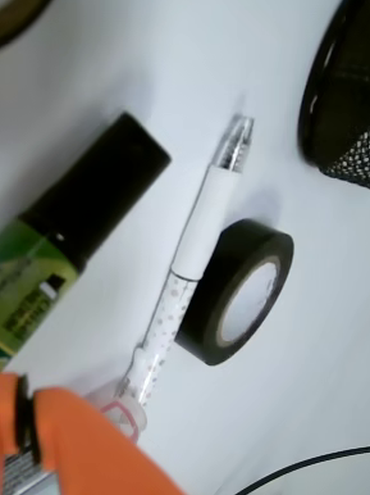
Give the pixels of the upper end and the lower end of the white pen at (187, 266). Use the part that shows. (248, 117) and (132, 403)
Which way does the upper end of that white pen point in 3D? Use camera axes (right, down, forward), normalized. x=0.34, y=-0.90, z=-0.26
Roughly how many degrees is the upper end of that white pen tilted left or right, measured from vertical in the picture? Right by 22°.
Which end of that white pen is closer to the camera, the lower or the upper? The upper end.
